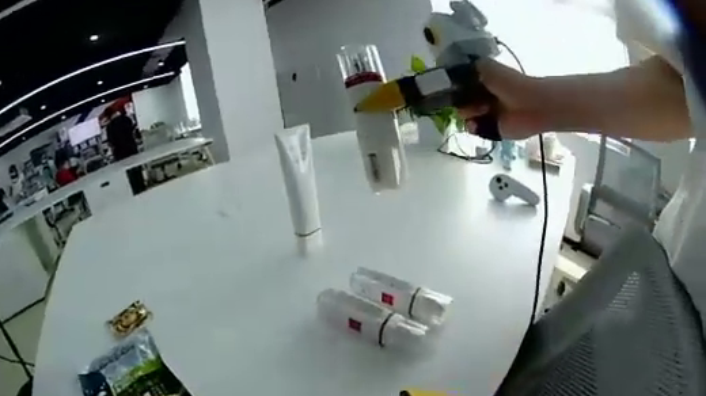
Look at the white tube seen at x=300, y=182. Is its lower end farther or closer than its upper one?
farther
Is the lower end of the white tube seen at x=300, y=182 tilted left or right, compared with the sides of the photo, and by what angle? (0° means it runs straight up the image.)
9 degrees right
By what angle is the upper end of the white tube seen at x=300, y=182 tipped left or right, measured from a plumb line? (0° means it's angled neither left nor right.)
1 degree left
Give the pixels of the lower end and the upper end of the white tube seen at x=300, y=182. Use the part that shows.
x=309, y=239 and x=291, y=126
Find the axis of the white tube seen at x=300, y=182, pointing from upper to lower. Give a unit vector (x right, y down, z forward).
[0.07, 0.94, 0.34]
